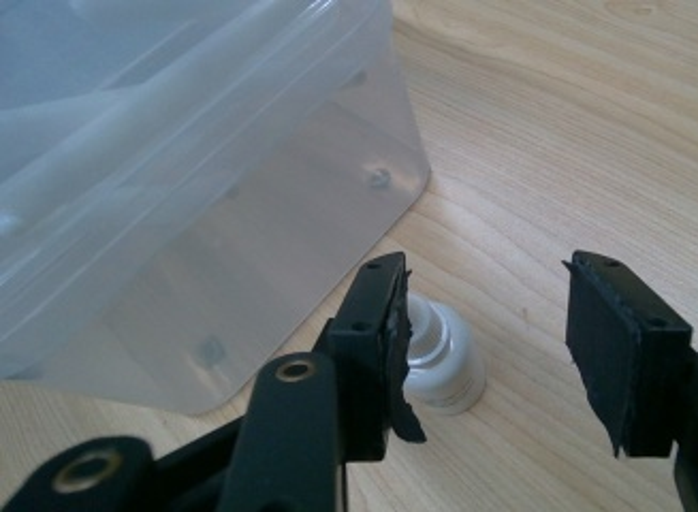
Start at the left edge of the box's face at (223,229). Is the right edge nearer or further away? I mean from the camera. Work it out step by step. Normal (right, down, forward): [0.66, 0.52, -0.54]
Result: Further away.
